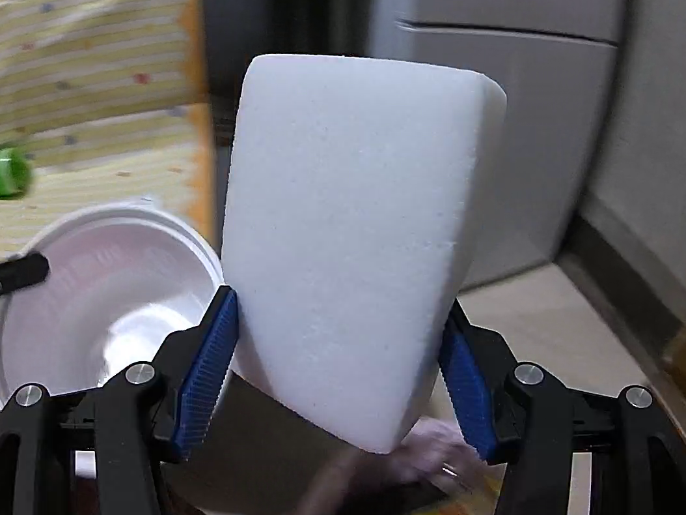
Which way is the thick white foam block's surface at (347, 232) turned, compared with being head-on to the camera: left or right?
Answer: left
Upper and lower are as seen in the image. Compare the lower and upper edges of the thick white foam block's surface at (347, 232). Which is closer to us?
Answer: upper
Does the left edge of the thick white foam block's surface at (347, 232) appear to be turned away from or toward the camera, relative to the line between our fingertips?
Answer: away
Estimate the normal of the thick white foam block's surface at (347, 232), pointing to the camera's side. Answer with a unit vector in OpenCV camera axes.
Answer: [-0.47, 0.20, -0.86]
